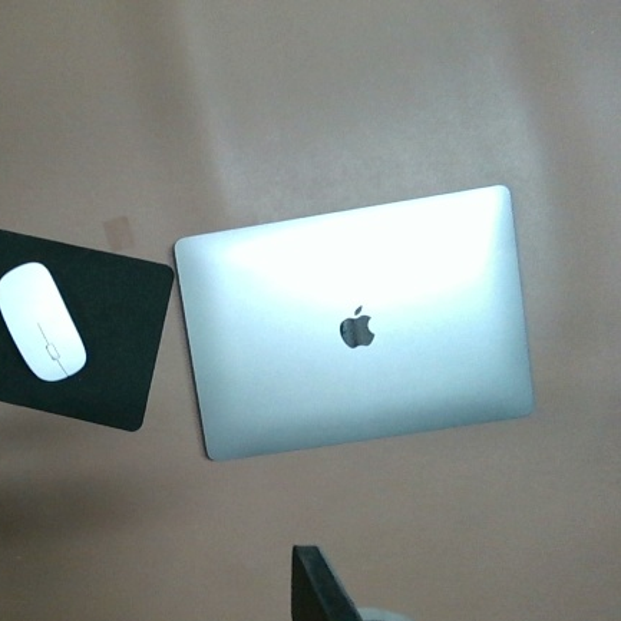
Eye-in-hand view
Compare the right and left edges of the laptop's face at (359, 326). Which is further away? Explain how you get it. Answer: Normal (right, down, forward): x=0.19, y=0.01, z=-0.98
Result: Right.
